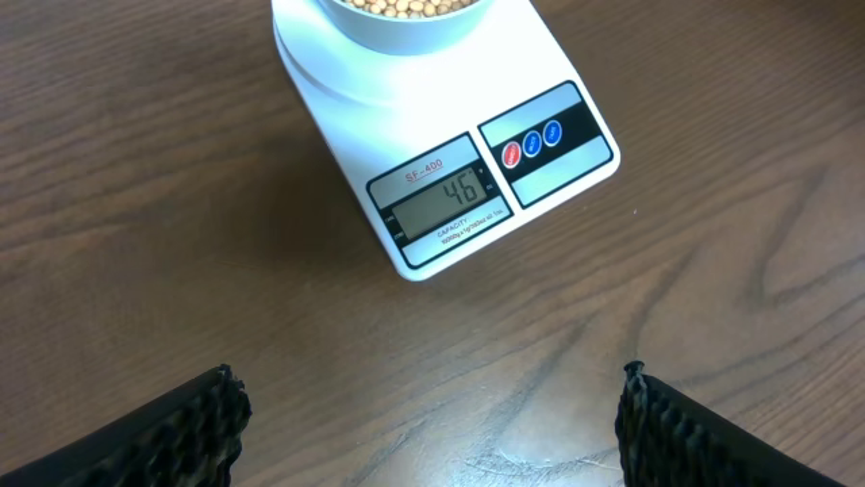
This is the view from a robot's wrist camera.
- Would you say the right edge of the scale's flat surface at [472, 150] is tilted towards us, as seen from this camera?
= nope
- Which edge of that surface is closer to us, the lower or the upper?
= lower
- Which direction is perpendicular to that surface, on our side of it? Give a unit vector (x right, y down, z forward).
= [0.12, -0.09, -0.99]
